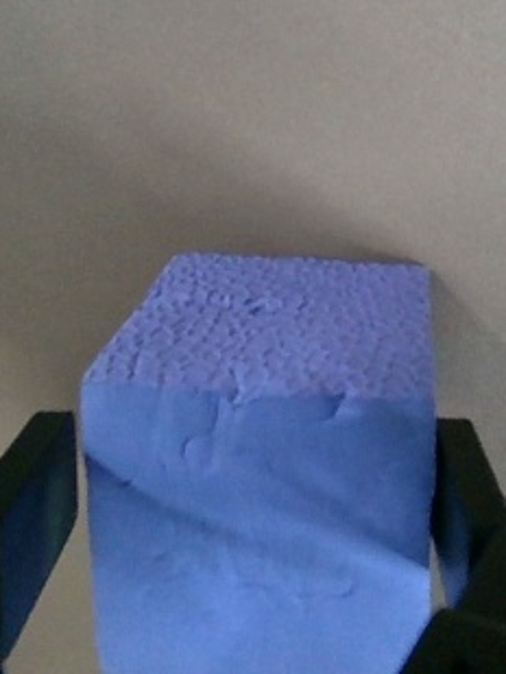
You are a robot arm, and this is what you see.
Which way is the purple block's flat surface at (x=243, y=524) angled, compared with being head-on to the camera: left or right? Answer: left
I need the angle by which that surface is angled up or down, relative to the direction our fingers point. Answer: down by 7 degrees
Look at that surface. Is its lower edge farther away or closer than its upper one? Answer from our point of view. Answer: farther away
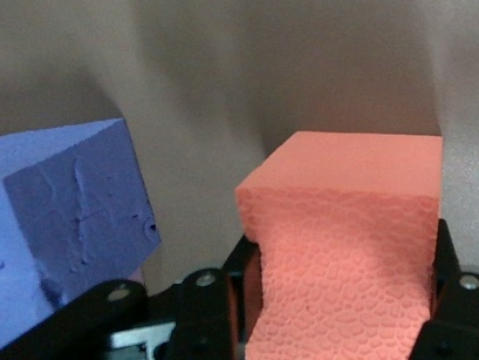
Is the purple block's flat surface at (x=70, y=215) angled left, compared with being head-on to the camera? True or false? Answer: false
